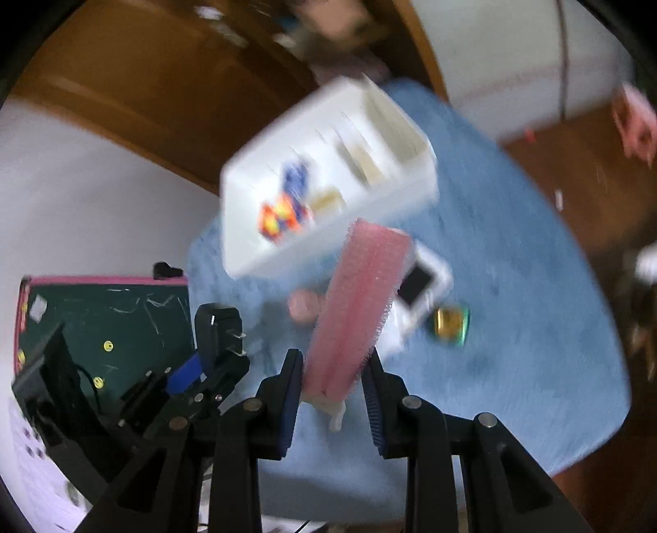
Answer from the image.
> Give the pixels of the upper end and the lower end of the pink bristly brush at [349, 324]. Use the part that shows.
[384, 225] and [311, 422]
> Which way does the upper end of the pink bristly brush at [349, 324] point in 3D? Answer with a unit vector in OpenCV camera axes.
x=0.31, y=-0.94, z=-0.14
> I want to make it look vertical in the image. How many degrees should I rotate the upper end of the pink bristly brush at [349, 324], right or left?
Turn it 20° left.
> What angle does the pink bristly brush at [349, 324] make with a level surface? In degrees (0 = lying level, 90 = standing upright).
12°.
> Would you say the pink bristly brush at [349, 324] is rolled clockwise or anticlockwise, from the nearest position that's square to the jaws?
Clockwise.
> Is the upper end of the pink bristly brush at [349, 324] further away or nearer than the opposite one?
Nearer.
